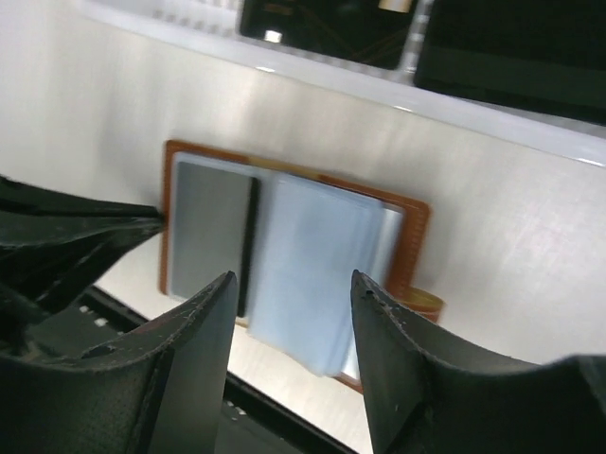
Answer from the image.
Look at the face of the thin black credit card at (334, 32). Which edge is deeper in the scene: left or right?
Left
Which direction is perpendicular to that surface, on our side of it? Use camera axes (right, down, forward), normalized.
[-0.37, 0.22, -0.90]
